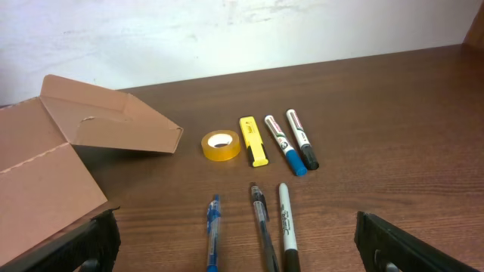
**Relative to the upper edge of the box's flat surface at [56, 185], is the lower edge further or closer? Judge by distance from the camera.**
Further

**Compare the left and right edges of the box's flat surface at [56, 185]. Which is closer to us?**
Left

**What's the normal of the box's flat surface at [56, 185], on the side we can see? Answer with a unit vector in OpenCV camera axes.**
x=0.75, y=0.38, z=-0.54

